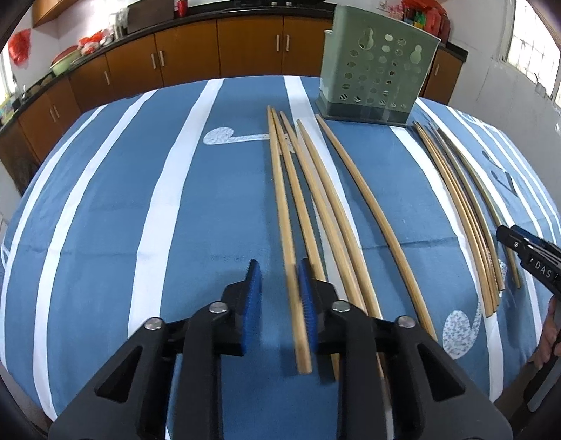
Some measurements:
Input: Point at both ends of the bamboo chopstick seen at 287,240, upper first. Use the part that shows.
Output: 268,106 and 304,374
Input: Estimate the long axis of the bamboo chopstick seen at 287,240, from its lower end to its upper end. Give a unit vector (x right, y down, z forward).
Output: x=-0.10, y=-0.83, z=0.54
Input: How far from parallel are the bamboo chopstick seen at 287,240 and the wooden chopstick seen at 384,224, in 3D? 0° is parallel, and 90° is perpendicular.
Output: 7°
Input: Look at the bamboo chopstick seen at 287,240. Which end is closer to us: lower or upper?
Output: Lower
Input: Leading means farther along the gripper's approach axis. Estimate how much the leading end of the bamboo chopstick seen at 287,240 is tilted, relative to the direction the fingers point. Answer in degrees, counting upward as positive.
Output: 39
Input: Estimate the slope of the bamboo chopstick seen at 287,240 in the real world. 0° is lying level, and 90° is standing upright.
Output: 1°
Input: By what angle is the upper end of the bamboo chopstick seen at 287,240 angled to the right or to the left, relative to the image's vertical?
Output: 8° left
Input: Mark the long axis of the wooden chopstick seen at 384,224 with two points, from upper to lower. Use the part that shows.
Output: 316,114 and 431,342
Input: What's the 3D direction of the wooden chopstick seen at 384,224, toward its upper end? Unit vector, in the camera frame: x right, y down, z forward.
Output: x=-0.22, y=-0.81, z=0.54
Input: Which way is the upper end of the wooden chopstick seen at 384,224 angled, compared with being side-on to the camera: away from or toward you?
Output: Away
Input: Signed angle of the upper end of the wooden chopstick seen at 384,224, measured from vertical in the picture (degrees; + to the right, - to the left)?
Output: -27
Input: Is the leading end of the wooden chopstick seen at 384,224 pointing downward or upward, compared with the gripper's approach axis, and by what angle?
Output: 39° up
